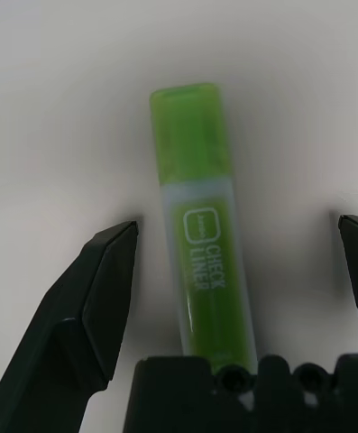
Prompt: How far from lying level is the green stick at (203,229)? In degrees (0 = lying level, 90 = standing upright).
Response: 2°

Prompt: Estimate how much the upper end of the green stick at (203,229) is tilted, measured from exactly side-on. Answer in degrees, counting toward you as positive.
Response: -2

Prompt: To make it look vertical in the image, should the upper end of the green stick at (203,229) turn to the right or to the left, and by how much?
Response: Turn it 8° right

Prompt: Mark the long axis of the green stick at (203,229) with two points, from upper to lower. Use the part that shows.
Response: (184,85) and (223,377)

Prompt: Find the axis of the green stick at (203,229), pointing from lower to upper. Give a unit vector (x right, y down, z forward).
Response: x=-0.13, y=-0.99, z=0.08

